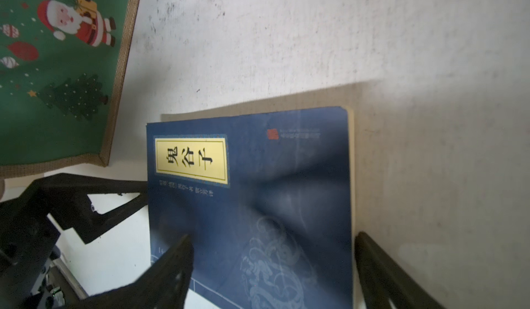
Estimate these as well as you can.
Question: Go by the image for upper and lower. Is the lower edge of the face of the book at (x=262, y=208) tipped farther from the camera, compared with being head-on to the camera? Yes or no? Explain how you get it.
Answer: Normal (right, down, forward): x=-0.50, y=0.11, z=-0.86
Result: Yes.

